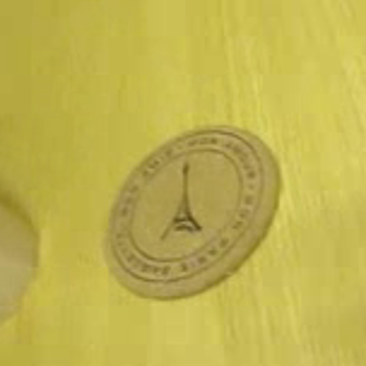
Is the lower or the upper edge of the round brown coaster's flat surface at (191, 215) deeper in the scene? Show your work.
Normal (right, down, forward): [-0.57, -0.49, -0.66]
Result: upper
